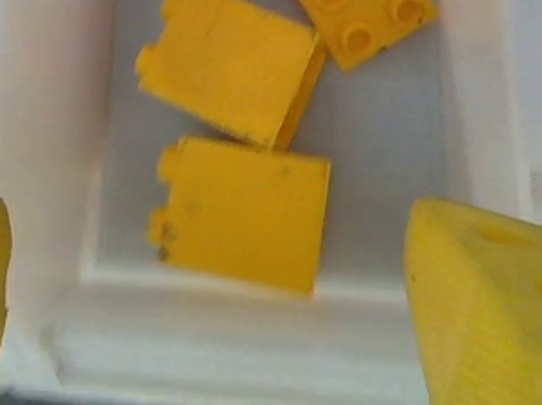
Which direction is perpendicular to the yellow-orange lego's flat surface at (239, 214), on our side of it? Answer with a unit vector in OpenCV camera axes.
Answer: x=-0.10, y=0.13, z=-0.99
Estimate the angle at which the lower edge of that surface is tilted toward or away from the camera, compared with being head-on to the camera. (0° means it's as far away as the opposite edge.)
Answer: Away by 8°
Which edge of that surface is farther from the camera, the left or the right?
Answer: Left
